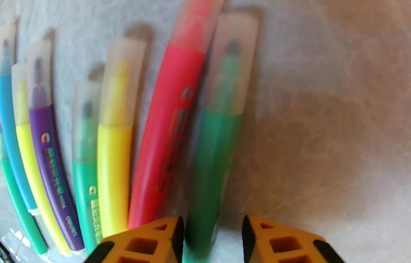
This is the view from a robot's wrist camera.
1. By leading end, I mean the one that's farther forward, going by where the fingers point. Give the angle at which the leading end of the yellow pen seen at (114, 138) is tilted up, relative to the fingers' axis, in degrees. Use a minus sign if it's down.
64
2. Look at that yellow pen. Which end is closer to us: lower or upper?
The upper end.
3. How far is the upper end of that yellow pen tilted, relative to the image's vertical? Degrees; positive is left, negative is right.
-3
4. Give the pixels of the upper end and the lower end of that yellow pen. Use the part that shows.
(127, 38) and (116, 237)
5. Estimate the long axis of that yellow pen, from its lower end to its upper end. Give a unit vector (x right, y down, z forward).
x=0.13, y=-0.98, z=-0.13
